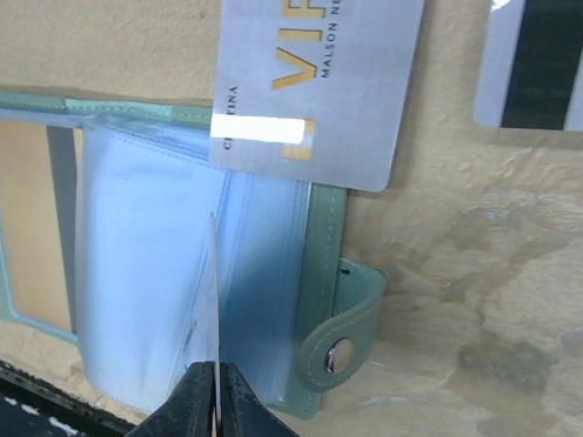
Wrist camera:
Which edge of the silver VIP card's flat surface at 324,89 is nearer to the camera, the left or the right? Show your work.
Normal (right, down, forward): [-0.33, 0.22, -0.92]
Result: The right edge.

